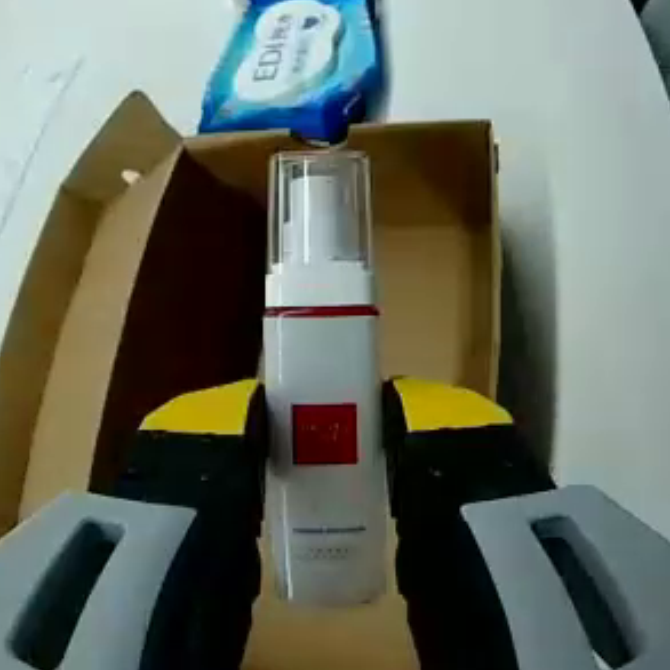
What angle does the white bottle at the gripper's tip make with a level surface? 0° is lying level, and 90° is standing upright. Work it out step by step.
Ends: upper (315, 152); lower (329, 604)
Axis, lower to upper (right, down, forward): x=-0.03, y=-1.00, z=0.05
Up: x=-0.27, y=-0.23, z=-0.93
Result: 11°
